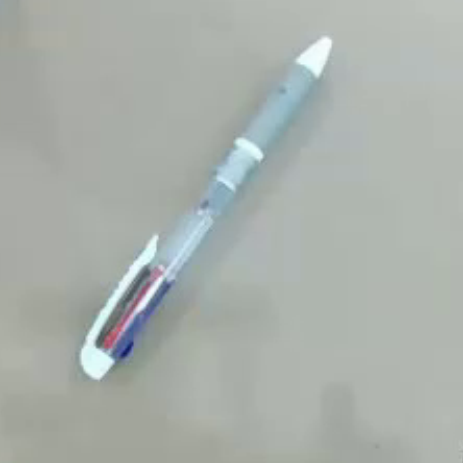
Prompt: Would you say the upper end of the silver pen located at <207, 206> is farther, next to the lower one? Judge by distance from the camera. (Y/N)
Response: Y

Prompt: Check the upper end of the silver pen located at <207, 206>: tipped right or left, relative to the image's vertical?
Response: Right.

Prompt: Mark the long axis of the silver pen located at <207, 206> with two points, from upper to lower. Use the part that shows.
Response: <332, 41> and <84, 372>

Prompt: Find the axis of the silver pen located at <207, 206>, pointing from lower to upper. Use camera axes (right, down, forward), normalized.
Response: [0.58, -0.79, 0.20]

